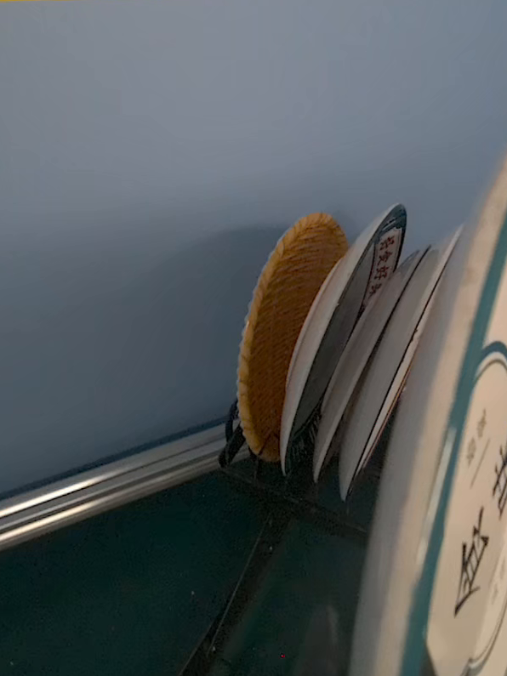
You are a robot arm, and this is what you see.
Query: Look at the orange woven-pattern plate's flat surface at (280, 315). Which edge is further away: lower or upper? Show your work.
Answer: Normal (right, down, forward): x=0.81, y=0.22, z=-0.54
Result: lower
